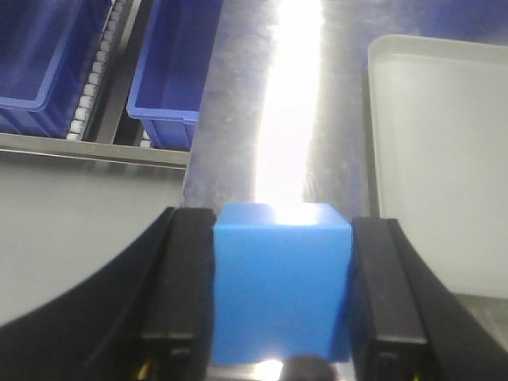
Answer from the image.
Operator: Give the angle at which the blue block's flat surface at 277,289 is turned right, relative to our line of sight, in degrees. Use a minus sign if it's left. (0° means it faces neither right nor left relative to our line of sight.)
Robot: 5
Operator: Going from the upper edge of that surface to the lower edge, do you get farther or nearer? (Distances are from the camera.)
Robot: Farther.
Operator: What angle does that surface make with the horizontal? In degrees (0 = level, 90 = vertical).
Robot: 46°.
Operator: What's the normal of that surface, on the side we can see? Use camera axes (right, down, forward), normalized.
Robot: (0.02, 0.28, -0.96)
